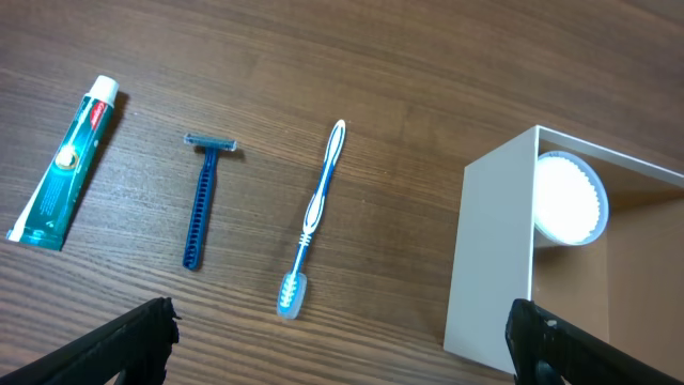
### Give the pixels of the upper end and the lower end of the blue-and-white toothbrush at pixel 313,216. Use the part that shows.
342,120 and 282,317

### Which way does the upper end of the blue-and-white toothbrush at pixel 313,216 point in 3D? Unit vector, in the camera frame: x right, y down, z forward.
x=0.24, y=-0.88, z=0.41

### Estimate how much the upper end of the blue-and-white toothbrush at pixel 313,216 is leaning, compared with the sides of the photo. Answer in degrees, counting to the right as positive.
17

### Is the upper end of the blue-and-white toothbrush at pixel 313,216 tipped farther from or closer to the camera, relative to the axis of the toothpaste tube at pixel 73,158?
farther

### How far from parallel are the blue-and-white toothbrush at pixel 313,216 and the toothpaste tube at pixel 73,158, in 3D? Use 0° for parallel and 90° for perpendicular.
12 degrees

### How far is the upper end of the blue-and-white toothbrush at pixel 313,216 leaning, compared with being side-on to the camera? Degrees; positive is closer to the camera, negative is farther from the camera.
-21

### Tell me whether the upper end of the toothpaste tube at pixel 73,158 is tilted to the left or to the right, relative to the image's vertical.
right

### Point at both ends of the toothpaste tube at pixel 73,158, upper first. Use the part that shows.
110,79 and 31,245

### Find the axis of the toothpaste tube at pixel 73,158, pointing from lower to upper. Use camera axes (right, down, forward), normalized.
x=0.28, y=-0.94, z=0.21

